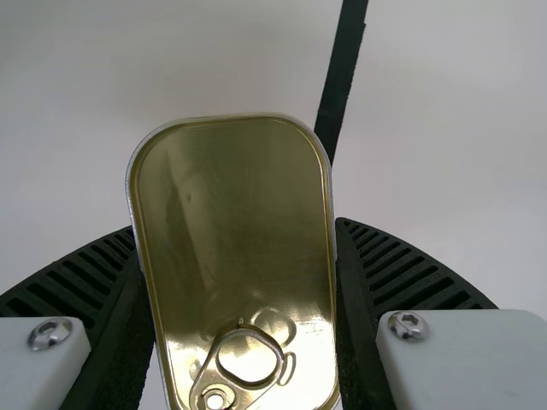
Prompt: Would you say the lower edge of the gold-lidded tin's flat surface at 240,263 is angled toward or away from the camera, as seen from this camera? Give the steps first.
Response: Normal (right, down, forward): (0.11, 0.07, -0.99)
Result: Away.

